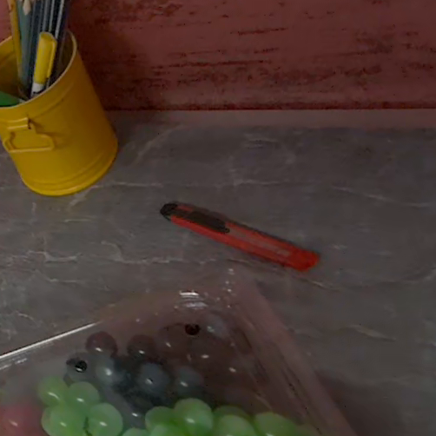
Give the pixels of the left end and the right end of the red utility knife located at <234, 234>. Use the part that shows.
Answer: <162, 206> and <315, 266>
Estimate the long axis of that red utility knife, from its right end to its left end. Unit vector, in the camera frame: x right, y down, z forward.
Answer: (-0.86, -0.36, 0.37)
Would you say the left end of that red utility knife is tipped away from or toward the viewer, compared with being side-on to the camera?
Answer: Away.
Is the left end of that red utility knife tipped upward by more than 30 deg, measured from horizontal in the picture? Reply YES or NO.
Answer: NO
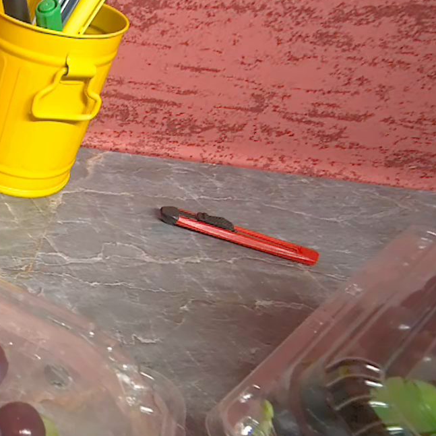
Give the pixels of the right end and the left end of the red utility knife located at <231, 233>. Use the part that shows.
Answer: <317, 260> and <159, 210>
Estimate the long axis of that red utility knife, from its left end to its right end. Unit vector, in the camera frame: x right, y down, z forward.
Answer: (0.87, 0.33, 0.38)
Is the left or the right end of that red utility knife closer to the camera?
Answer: The left end.
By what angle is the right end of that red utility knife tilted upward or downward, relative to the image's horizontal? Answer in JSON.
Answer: {"direction": "down", "degrees": 17}
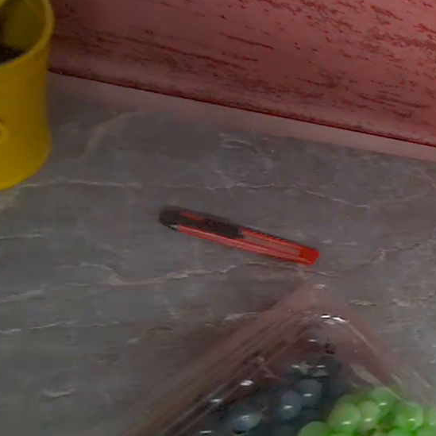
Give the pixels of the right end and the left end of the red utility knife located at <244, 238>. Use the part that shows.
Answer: <317, 259> and <160, 213>
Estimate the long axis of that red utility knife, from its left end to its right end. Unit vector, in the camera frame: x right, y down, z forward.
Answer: (0.94, 0.34, 0.07)
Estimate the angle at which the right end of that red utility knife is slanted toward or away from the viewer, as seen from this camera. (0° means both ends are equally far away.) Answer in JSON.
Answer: {"direction": "away", "degrees": 6}
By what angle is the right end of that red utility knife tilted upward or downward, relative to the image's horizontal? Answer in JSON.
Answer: {"direction": "down", "degrees": 16}
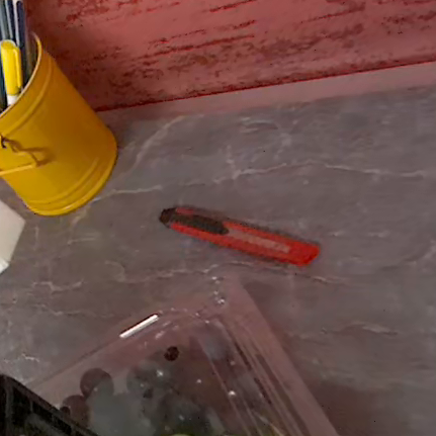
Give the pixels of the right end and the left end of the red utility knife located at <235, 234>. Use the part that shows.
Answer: <317, 258> and <160, 213>
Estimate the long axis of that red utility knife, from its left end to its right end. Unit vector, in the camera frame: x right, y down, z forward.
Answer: (0.84, 0.23, -0.49)
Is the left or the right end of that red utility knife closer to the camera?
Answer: The right end.
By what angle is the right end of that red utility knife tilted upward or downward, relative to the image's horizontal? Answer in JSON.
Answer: {"direction": "down", "degrees": 16}
